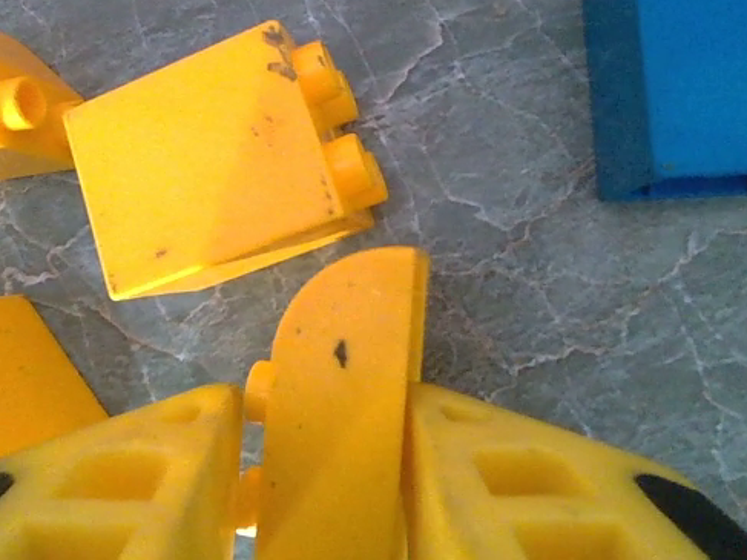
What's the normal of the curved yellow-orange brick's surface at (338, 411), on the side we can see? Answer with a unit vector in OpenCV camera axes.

x=0.00, y=-0.10, z=-0.99

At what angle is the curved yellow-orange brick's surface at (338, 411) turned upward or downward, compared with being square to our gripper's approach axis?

Upward by 41 degrees

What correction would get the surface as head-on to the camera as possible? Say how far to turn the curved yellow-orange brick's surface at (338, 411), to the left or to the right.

Turn it to the right by 4 degrees

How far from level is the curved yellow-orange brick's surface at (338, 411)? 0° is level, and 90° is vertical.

12 degrees

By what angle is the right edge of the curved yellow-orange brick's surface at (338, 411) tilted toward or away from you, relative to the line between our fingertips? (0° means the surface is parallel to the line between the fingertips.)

Toward me by 5 degrees

